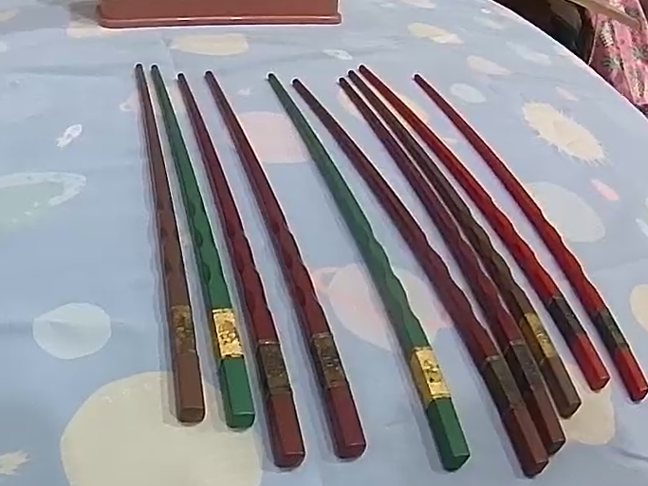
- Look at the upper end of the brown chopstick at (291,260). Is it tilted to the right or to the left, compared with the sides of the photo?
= To the left.
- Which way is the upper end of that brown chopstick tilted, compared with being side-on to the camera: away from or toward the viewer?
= Away from the viewer.
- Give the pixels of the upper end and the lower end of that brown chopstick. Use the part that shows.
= (207,72) and (353,457)
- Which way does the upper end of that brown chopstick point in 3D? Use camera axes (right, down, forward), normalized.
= (-0.29, -0.63, 0.72)
